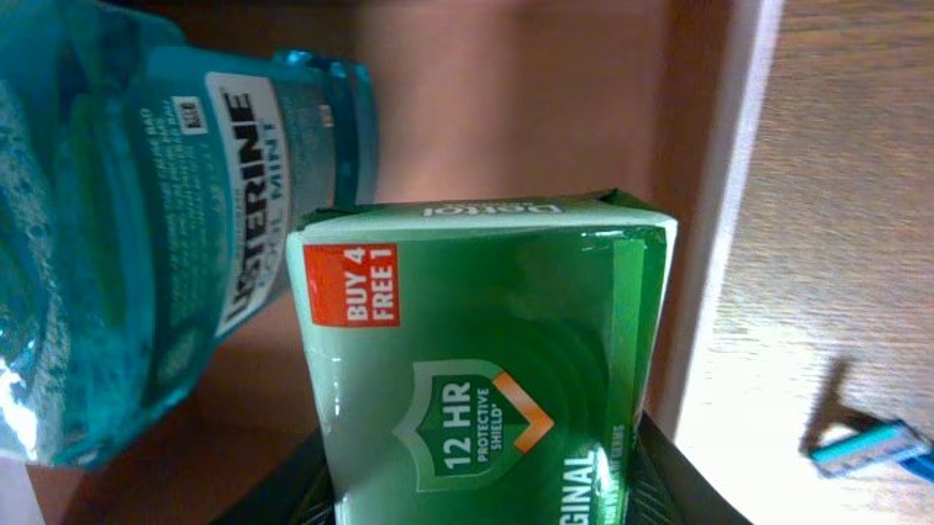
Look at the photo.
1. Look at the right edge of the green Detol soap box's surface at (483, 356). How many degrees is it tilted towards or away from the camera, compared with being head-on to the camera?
away by 5°
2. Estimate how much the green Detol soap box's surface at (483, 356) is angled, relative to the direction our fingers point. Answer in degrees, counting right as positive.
2
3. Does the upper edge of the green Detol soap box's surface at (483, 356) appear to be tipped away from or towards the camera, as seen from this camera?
towards
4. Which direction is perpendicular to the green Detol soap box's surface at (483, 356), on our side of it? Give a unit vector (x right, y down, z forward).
(0.04, 0.24, -0.97)
